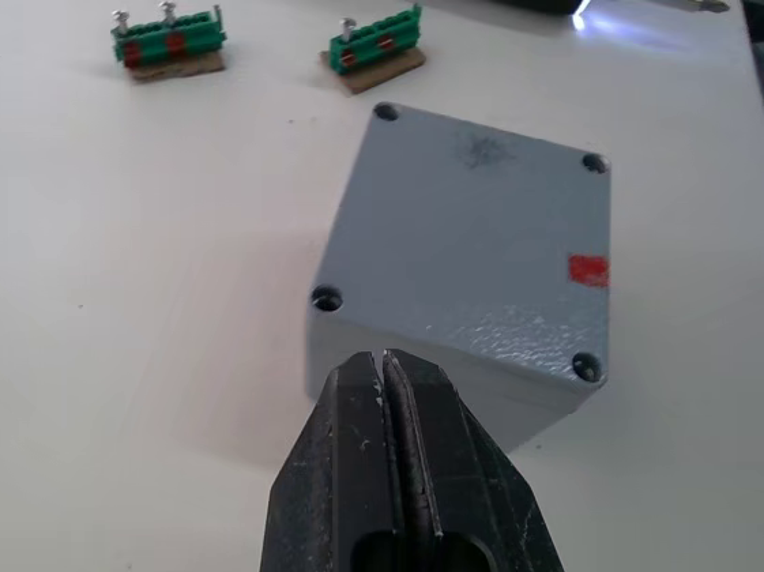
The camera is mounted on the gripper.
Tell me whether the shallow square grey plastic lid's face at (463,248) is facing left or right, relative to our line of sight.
right
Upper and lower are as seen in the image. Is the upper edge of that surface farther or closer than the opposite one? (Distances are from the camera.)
farther
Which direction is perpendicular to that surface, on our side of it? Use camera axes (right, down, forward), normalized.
[0.14, -0.56, -0.82]
